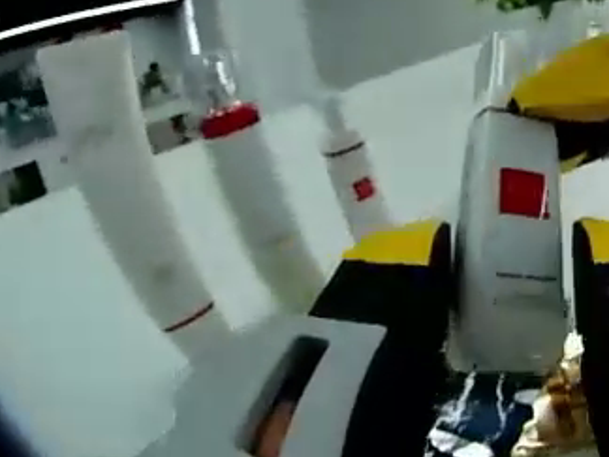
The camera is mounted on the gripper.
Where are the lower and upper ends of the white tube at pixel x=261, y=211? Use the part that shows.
x=311, y=308 and x=223, y=108
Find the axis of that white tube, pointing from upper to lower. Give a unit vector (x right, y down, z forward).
(0.36, 0.86, 0.35)
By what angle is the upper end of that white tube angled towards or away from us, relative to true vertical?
away by 4°
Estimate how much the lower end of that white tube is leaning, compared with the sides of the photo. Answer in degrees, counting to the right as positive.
24
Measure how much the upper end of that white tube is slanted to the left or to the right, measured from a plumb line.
left by 1°
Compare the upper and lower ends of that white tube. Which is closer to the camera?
upper
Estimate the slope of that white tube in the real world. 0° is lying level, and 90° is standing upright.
86°
